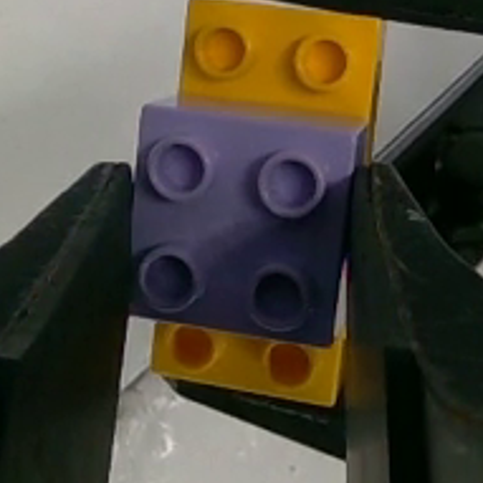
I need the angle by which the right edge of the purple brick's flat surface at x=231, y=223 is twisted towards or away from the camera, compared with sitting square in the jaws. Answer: 7° towards the camera
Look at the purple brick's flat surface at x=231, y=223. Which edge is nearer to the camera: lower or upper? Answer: The upper edge
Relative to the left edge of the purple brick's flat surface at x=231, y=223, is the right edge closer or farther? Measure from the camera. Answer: Closer
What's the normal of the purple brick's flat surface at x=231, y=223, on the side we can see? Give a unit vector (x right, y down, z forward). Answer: [-0.14, 0.22, -0.96]
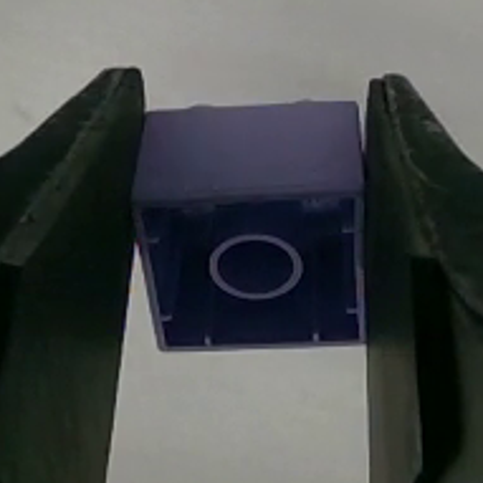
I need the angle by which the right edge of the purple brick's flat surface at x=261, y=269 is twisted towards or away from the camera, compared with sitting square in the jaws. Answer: 2° away from the camera
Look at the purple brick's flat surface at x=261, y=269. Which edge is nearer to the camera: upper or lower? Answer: The upper edge
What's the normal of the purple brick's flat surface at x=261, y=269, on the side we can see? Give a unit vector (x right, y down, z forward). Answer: [-0.01, 0.65, -0.76]
